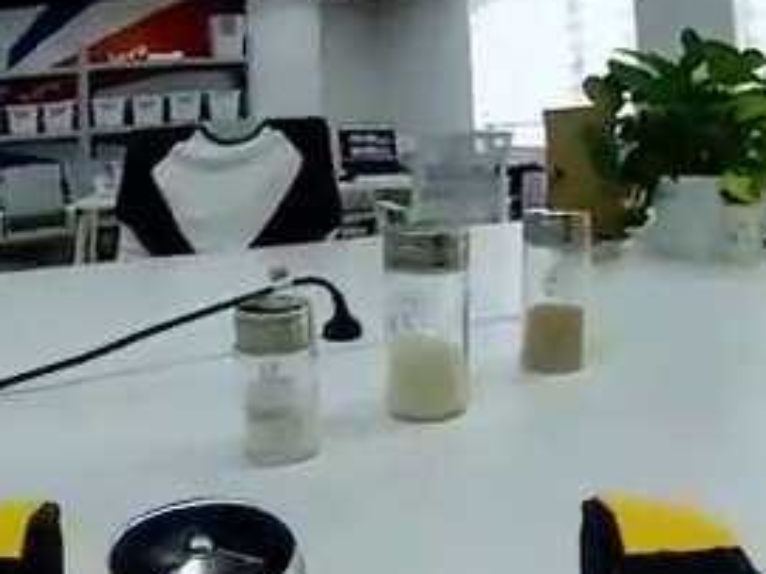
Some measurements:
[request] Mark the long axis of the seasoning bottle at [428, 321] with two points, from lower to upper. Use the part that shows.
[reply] [429, 420] and [425, 223]
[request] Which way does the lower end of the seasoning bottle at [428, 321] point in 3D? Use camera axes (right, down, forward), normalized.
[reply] (0.05, 0.97, 0.24)
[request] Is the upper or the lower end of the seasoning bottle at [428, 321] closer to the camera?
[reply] The upper end.
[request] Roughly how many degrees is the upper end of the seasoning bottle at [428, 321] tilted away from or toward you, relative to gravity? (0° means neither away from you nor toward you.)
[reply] 1 degree toward me.
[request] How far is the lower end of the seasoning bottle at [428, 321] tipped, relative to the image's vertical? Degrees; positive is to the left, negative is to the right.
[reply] -1
